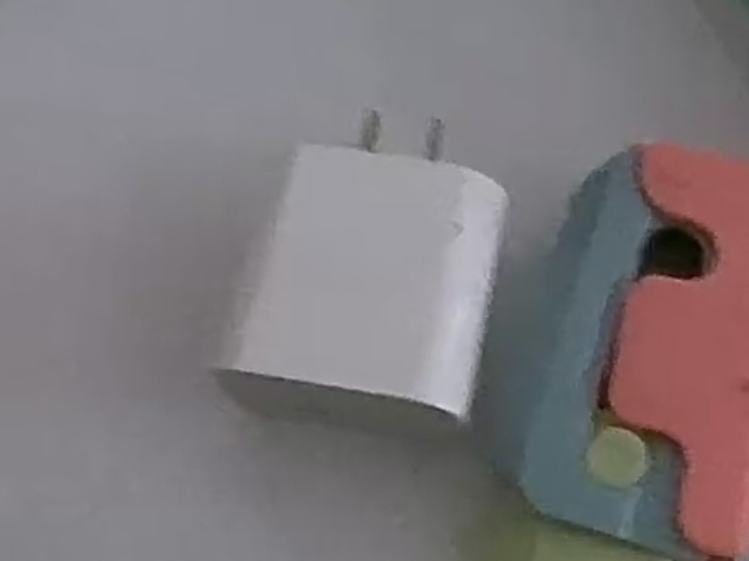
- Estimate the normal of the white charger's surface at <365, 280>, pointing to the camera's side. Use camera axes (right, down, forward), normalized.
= x=-0.09, y=-0.40, z=-0.91
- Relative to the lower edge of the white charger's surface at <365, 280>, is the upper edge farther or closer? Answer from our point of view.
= farther
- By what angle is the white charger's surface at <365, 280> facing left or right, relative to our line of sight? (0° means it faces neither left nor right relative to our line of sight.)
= 6° left
